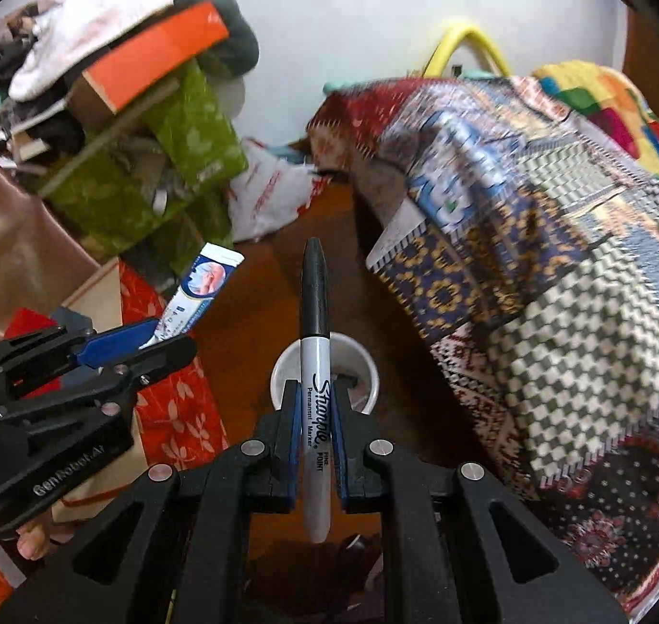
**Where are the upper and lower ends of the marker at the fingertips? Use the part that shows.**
x=313, y=237 and x=317, y=543

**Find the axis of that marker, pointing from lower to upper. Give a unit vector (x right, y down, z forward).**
x=-0.03, y=-0.95, z=0.30

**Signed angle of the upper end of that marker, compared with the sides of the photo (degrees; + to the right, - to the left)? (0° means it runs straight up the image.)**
-1

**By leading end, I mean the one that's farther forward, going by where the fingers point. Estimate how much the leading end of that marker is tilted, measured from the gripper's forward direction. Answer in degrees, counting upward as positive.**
59

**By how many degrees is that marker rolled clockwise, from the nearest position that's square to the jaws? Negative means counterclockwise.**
-1

